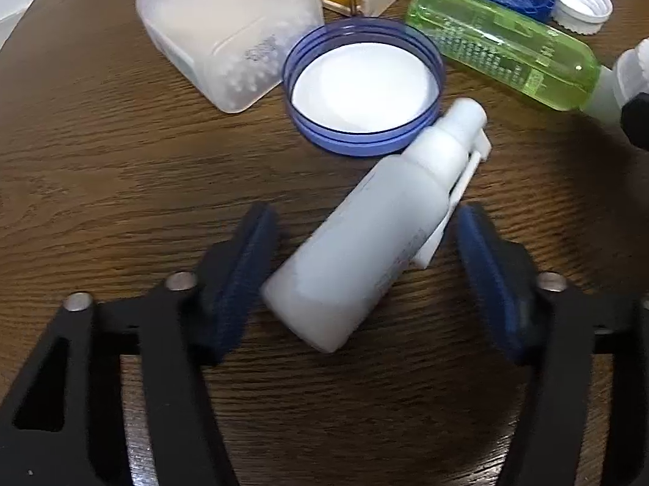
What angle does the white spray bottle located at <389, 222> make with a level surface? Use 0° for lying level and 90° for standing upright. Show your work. Ends: lower <287, 327>; upper <485, 109>
Axis, upper to lower (right, down, forward): (-0.69, 0.69, -0.22)
Up: (-0.13, -0.32, -0.94)
Result: 5 deg
